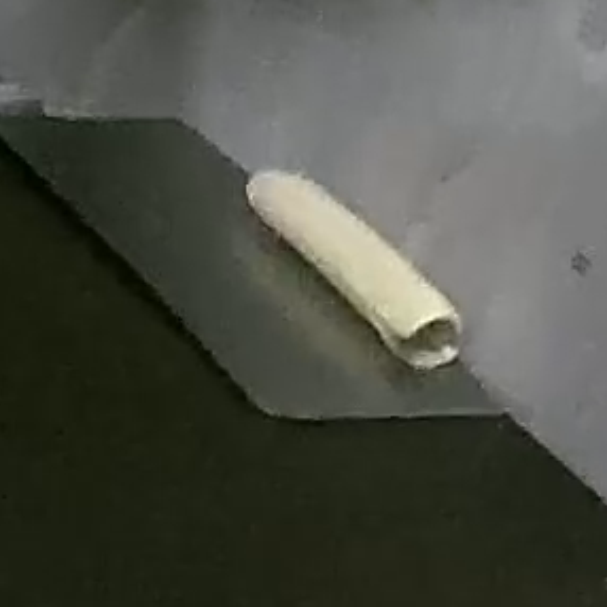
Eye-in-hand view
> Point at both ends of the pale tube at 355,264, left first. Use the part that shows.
253,170 and 456,360
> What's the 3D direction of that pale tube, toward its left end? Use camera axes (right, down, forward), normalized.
[-0.56, -0.56, 0.61]
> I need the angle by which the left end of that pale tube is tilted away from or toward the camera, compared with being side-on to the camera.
Away by 38°
